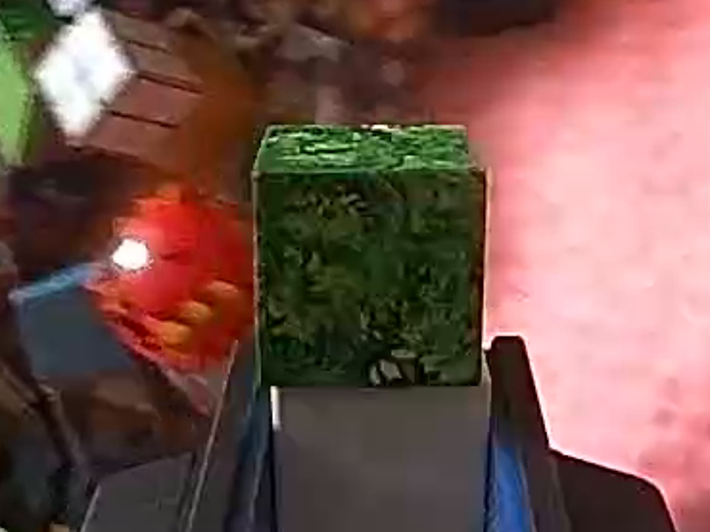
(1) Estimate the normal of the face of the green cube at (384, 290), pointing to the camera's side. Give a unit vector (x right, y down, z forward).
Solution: [-0.03, 0.30, -0.95]
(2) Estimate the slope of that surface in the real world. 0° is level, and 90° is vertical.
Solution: 29°
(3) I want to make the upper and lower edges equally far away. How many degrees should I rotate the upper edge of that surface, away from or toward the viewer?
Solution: turn it 19° away from the viewer
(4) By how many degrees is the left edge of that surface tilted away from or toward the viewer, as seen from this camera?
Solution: 0°
